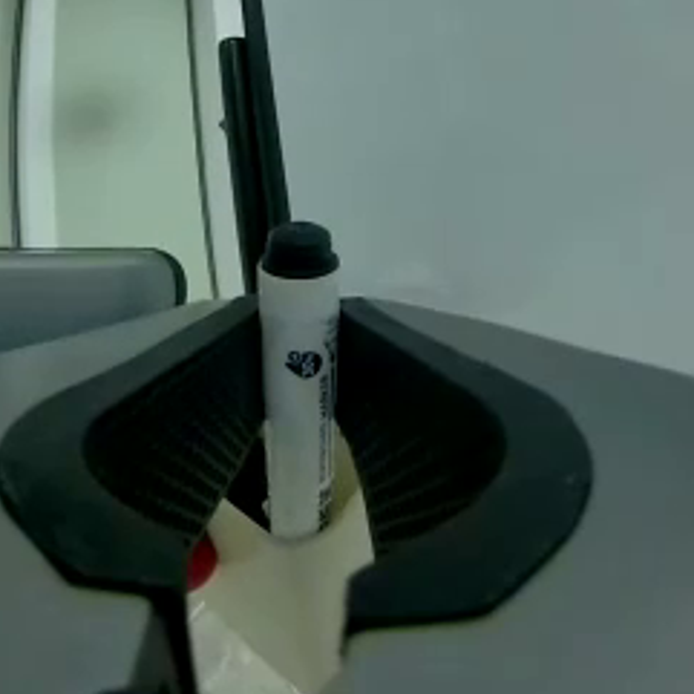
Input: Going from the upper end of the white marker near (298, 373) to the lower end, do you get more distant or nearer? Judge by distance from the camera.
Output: More distant.
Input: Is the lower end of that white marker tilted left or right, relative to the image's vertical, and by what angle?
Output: 0 degrees.
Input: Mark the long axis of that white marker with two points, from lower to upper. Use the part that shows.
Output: (299, 537) and (298, 223)
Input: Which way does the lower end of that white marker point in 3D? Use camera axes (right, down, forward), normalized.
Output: (-0.03, 0.84, 0.55)
